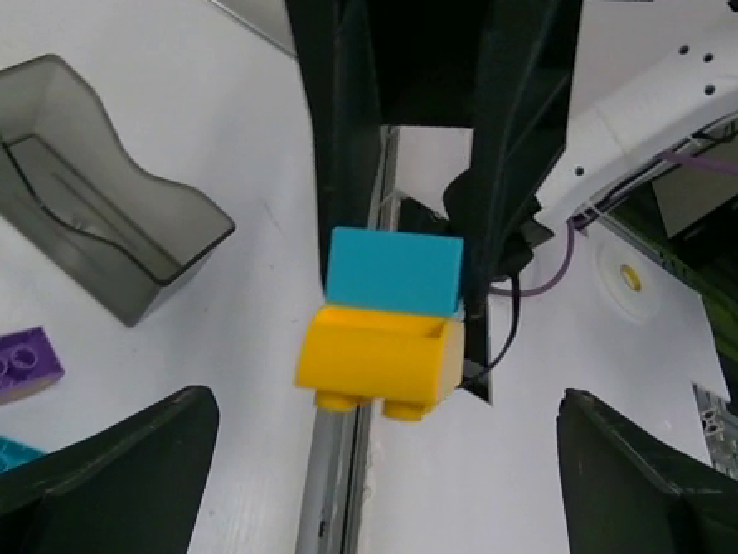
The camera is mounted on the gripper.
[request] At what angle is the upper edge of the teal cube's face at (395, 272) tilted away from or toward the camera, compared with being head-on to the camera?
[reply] 2° away from the camera
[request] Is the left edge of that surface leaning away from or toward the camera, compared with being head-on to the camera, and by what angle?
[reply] 8° away from the camera
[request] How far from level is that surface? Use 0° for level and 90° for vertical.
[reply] 56°
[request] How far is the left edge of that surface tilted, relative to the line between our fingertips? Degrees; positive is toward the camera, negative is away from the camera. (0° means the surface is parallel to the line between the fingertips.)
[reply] -7
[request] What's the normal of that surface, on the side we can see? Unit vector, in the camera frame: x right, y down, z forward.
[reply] (-0.17, -0.03, -0.98)
